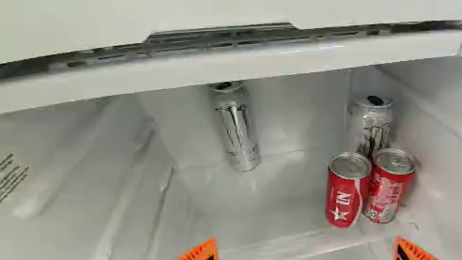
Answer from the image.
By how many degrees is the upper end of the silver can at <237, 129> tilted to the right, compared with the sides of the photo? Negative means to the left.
-14
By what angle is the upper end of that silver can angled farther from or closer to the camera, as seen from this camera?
30 degrees closer to the camera
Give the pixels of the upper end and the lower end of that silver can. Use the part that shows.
<225, 82> and <247, 170>
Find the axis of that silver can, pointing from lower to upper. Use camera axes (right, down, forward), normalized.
[-0.19, -0.85, -0.48]
